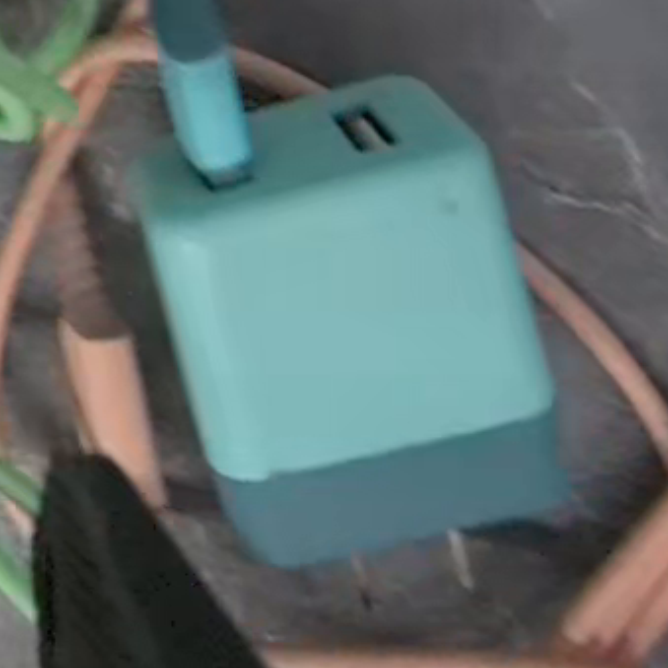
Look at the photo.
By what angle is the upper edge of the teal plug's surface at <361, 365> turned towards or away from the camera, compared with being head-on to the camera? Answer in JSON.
{"direction": "towards", "degrees": 29}
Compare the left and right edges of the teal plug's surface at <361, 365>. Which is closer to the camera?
The left edge
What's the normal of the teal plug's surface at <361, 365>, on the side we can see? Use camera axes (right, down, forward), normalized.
[0.24, 0.46, -0.86]
